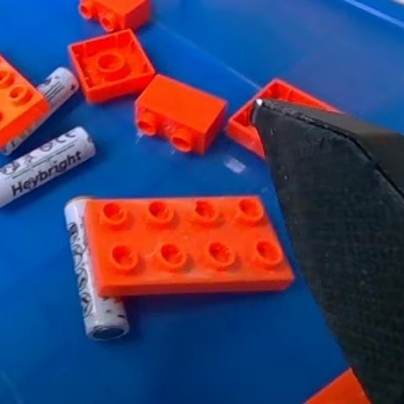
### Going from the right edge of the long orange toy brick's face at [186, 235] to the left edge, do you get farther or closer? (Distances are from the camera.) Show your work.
Normal (right, down, forward): [0.21, -0.51, -0.83]
Result: Closer.

